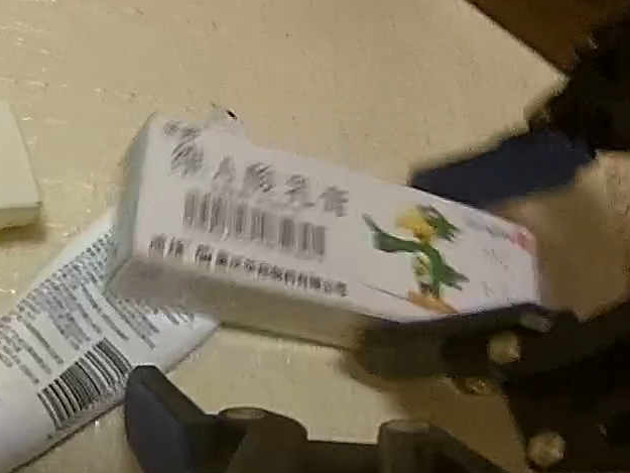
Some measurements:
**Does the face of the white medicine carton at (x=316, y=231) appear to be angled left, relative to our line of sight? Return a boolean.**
false

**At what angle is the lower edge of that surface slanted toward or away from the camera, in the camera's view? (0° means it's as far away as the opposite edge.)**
22° toward

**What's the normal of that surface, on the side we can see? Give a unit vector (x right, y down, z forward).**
[0.40, -0.34, -0.85]

